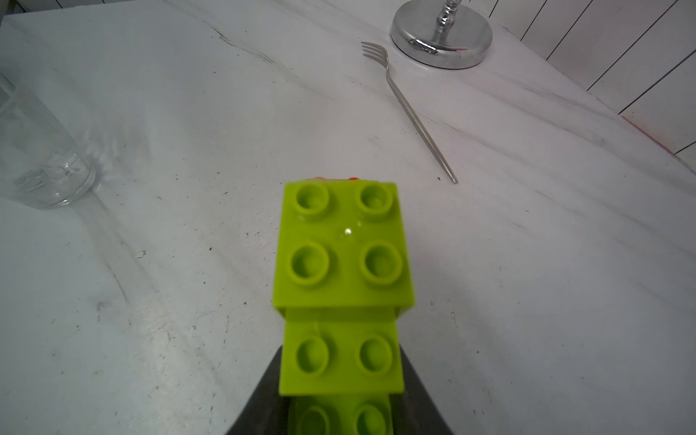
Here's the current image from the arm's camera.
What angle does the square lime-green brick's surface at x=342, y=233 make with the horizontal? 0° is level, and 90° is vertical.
10°
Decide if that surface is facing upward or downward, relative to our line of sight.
up
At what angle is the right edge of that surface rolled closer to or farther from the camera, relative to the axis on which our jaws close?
0°
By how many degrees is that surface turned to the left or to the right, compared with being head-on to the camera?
1° right
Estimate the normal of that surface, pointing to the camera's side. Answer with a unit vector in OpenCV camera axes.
x=0.04, y=-0.34, z=-0.94
